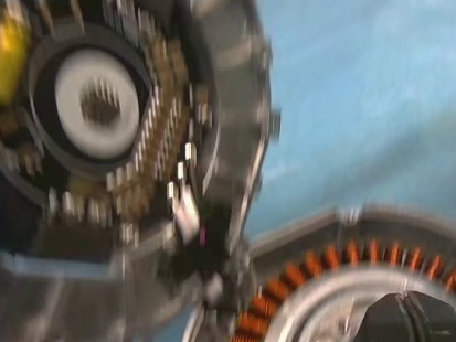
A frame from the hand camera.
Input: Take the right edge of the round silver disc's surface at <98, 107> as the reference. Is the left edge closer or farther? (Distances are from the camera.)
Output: closer
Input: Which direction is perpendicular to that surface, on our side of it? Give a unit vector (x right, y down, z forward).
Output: (0.78, 0.12, -0.61)
